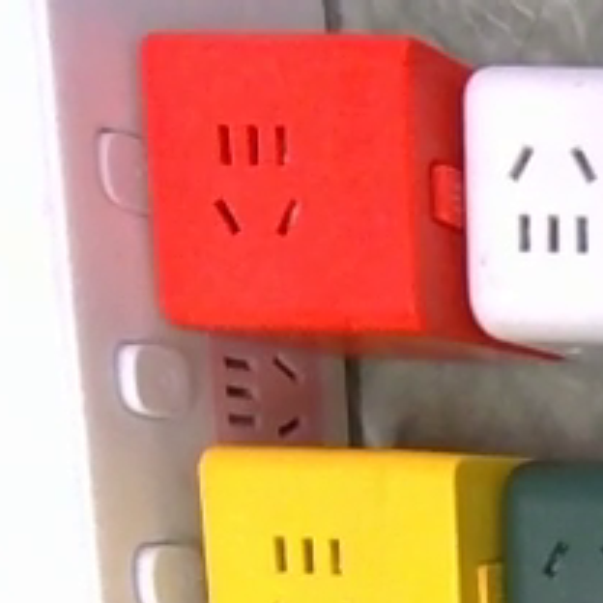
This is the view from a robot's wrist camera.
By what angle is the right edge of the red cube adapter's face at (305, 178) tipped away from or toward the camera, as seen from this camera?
36 degrees toward the camera

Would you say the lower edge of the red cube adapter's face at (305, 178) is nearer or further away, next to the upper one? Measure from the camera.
Nearer

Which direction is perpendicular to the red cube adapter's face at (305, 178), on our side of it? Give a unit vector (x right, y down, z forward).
x=-0.59, y=-0.09, z=-0.80

